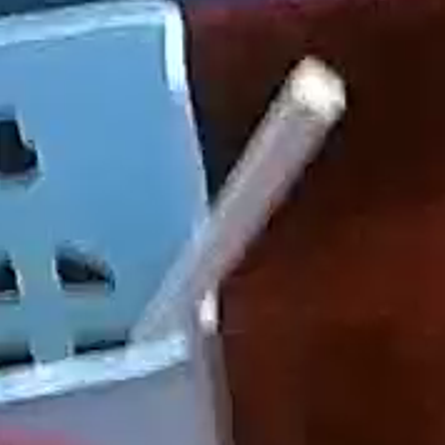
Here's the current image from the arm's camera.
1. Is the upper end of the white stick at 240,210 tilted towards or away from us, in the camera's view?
towards
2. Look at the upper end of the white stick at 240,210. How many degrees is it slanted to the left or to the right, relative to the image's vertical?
34 degrees right
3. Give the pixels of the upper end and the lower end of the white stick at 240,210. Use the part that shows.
334,70 and 144,349
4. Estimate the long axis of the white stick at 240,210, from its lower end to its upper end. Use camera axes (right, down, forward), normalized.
(0.38, -0.55, -0.75)
